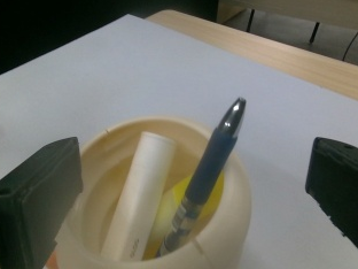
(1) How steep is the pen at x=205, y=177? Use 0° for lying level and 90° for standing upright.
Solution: 53°
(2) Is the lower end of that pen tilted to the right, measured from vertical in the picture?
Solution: no
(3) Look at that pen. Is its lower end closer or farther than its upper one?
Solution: farther
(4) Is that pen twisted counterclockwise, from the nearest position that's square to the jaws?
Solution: no
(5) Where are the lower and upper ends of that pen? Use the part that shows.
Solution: x=164, y=261 and x=242, y=98
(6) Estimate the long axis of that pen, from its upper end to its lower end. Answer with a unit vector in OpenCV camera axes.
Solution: x=-0.35, y=0.87, z=0.35
